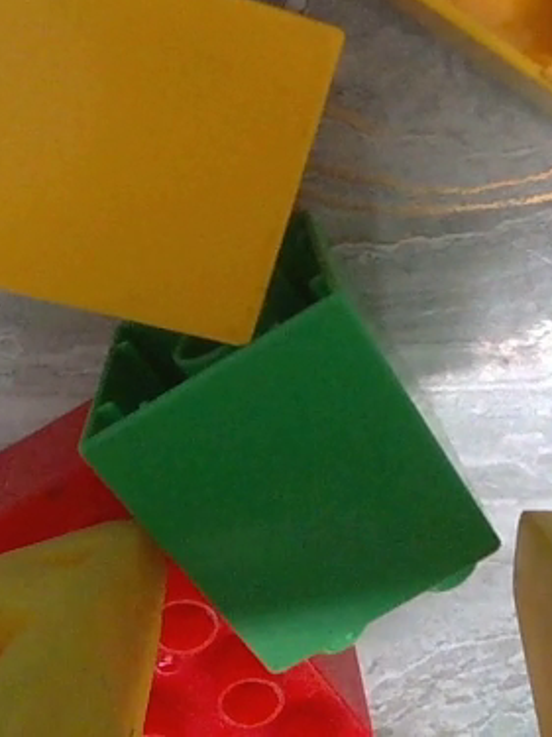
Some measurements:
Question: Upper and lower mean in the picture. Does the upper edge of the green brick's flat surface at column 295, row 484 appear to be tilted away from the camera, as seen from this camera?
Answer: No.

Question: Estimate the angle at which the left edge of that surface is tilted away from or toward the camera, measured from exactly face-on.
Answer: Toward by 6°.

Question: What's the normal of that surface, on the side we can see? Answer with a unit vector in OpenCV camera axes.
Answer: x=0.05, y=0.45, z=-0.89

